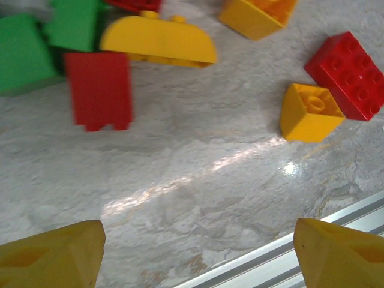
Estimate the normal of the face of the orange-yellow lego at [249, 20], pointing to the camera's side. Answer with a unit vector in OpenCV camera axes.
(-0.43, 0.90, 0.11)
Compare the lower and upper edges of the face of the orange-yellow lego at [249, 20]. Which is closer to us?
The upper edge
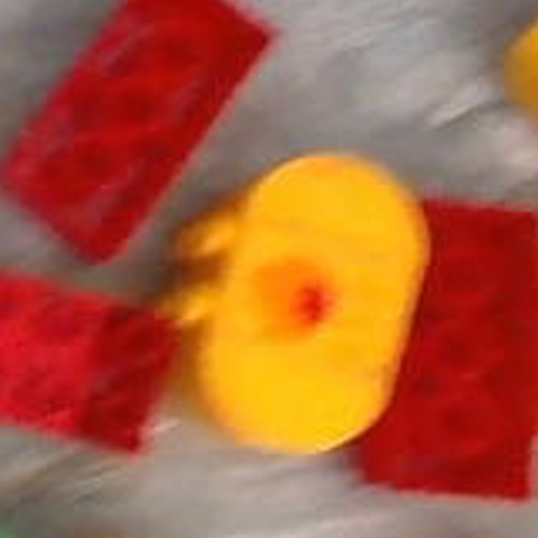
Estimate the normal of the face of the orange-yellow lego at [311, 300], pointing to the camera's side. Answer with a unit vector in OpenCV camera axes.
(0.37, -0.07, -0.93)
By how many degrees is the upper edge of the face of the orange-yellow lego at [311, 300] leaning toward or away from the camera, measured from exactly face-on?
3° away from the camera
